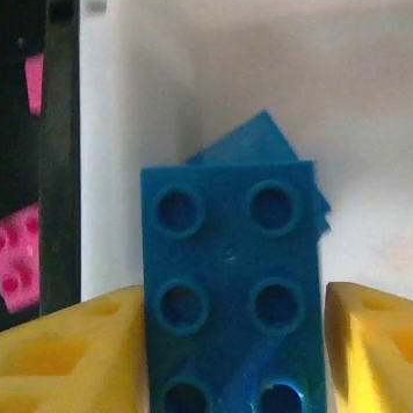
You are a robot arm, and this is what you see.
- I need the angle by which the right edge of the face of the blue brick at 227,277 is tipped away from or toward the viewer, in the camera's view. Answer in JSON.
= {"direction": "toward", "degrees": 3}
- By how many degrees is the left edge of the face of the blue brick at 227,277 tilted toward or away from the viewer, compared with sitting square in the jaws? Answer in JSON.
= {"direction": "away", "degrees": 2}
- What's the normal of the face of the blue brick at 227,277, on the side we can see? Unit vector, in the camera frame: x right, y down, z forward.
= [-0.10, 0.05, -0.99]
